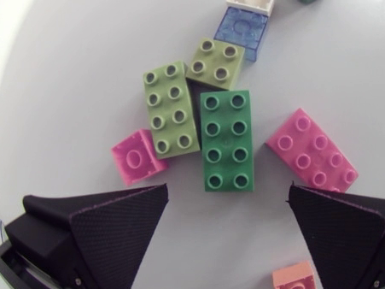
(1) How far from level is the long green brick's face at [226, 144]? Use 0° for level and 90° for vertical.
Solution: 2°
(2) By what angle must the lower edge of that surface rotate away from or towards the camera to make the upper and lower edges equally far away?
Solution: 0°
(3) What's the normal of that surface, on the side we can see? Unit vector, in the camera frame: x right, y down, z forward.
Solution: (-0.31, 0.01, -0.95)
